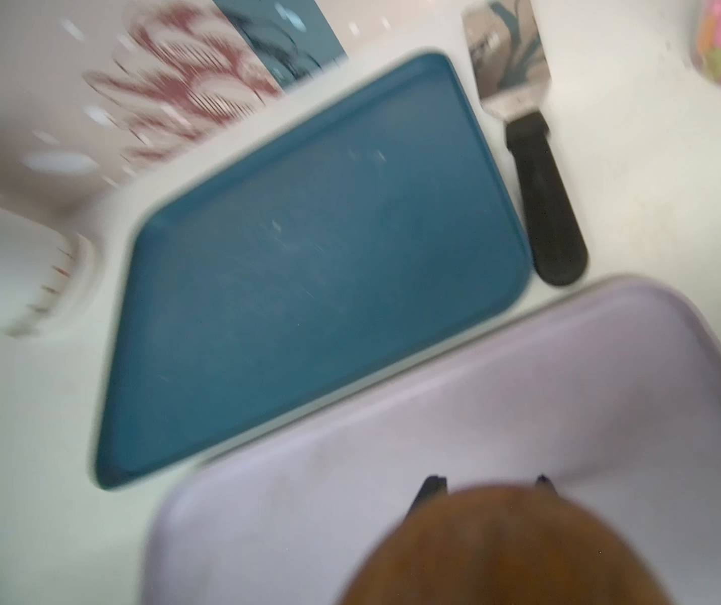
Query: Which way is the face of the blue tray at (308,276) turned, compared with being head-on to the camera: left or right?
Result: Left
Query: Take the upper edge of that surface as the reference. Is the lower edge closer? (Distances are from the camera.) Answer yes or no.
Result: Yes
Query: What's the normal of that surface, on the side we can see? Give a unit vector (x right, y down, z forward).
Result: [-0.58, -0.34, -0.74]
